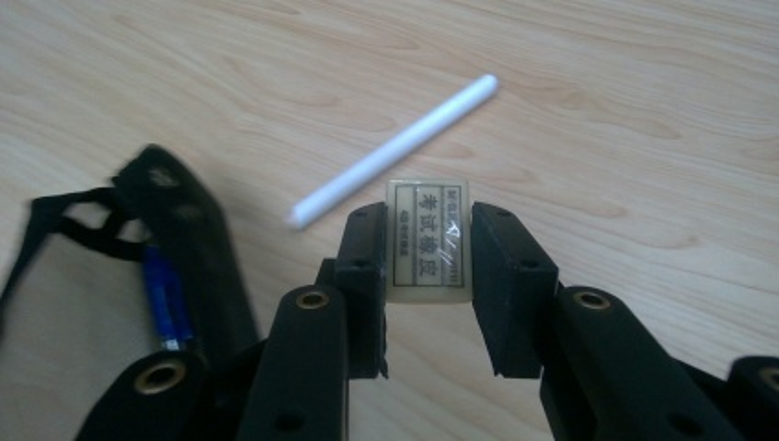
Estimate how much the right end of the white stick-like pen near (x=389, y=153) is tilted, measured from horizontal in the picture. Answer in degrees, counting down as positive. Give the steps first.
Ends: right (x=496, y=79); left (x=289, y=223)
Result: -35
